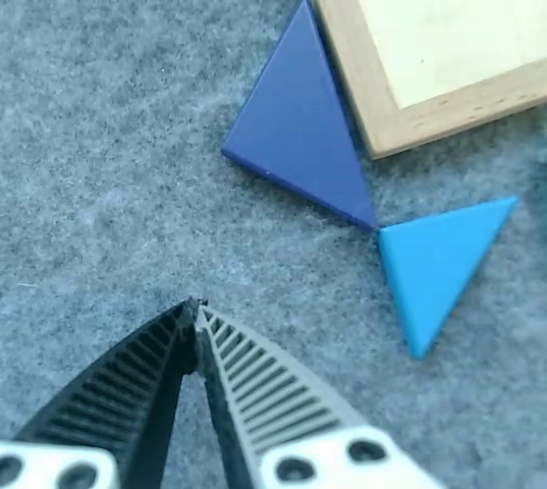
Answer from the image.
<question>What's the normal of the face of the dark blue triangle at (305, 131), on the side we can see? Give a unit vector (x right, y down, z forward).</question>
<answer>x=-0.04, y=-0.06, z=-1.00</answer>
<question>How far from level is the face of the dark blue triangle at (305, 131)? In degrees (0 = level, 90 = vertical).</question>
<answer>1°</answer>
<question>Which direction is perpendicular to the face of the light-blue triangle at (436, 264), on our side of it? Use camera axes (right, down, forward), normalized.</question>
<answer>x=-0.05, y=-0.08, z=-1.00</answer>
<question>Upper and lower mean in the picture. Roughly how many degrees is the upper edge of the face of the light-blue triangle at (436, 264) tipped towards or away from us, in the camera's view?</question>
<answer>3° away from us</answer>
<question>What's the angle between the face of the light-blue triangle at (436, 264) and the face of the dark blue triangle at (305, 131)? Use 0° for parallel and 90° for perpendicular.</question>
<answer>1°</answer>
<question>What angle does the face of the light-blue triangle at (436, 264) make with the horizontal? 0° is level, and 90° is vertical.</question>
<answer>1°</answer>
